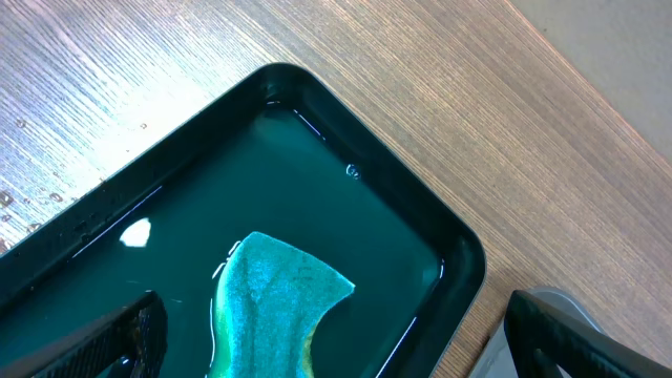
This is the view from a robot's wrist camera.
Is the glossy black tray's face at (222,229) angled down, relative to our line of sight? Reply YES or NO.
NO
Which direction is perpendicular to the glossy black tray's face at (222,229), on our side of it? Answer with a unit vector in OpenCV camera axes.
[0.30, -0.29, -0.91]
